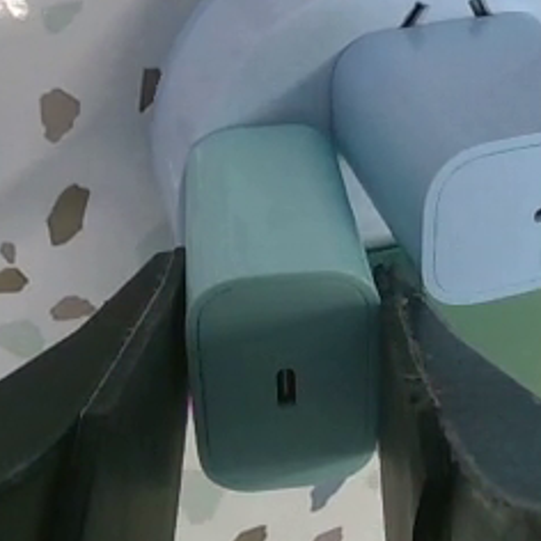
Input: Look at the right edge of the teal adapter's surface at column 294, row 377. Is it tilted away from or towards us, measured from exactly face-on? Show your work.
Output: Normal (right, down, forward): x=0.14, y=0.50, z=-0.85
Result: away from us
